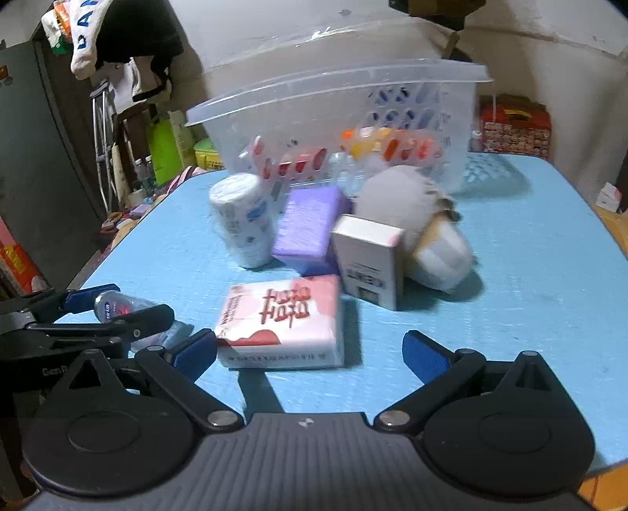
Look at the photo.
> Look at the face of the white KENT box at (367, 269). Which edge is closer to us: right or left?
right
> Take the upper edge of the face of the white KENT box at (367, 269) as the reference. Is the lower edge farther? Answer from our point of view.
yes
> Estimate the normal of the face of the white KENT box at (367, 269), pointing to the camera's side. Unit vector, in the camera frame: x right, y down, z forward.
(-0.53, 0.69, -0.50)
